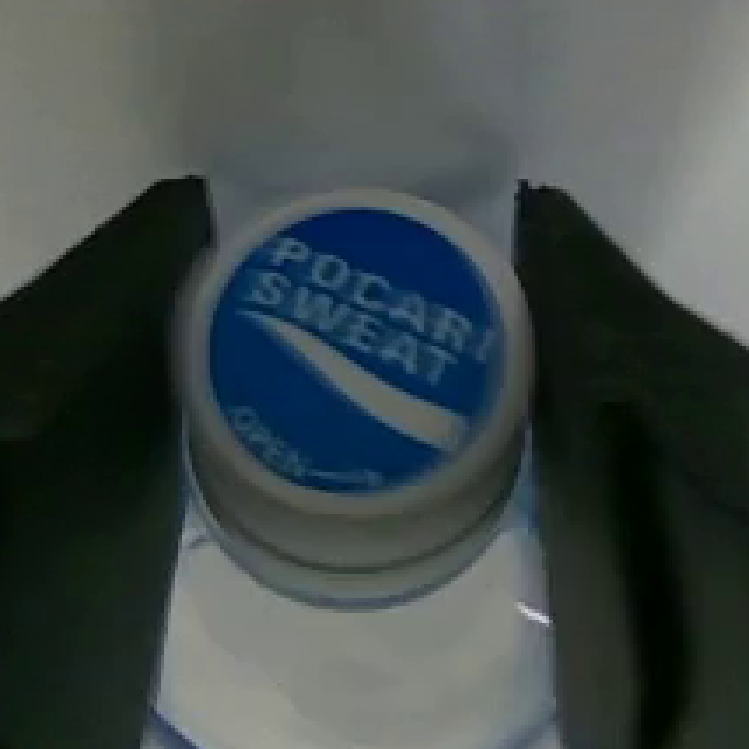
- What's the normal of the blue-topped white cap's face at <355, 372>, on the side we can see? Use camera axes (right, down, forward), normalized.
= x=0.02, y=-0.29, z=-0.96
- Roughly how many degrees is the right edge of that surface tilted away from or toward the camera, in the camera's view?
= Away by 1 degree.
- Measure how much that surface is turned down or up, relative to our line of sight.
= Up by 17 degrees.
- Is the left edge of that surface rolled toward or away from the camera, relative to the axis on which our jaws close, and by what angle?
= Toward by 3 degrees.
